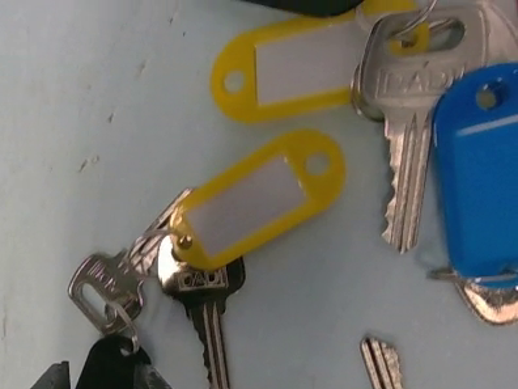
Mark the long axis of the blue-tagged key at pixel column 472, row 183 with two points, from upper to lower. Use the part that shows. column 472, row 71 and column 473, row 288
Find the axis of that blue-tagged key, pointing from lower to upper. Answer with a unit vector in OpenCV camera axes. (-0.12, -0.99, -0.01)
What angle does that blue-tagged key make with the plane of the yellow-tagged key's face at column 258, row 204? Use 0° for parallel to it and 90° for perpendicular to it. 3°
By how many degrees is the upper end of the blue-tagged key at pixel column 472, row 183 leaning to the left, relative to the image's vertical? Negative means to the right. 0
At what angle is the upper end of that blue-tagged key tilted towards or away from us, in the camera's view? towards us by 2°
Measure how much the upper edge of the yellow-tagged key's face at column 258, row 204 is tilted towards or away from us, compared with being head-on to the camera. 0°
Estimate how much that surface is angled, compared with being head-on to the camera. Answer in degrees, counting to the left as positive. 6
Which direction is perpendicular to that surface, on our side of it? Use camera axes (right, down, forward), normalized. (-0.11, -0.03, -0.99)
